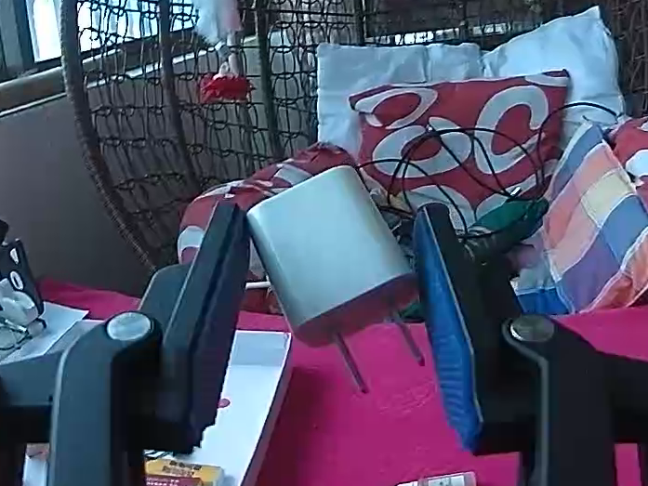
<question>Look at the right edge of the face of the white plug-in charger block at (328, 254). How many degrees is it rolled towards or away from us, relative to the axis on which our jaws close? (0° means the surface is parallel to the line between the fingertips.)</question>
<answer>towards by 10°</answer>
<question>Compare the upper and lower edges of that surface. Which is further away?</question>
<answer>upper</answer>
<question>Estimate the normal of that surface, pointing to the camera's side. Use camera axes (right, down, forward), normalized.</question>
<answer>[-0.19, -0.30, -0.94]</answer>
